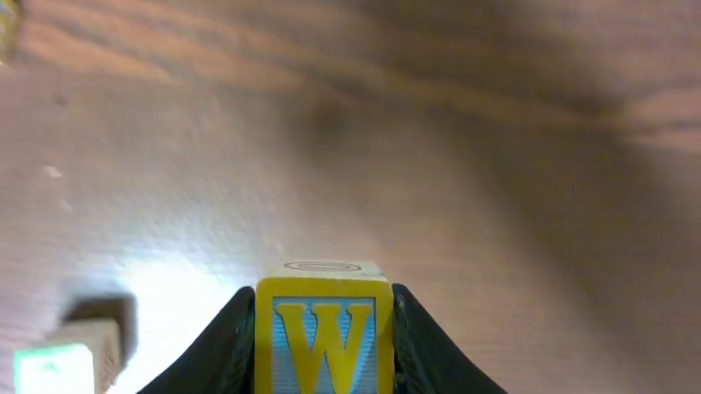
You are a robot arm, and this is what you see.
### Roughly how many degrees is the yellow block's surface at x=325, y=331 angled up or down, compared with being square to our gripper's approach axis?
30° up.

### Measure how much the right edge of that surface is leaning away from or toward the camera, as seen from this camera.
5° away.

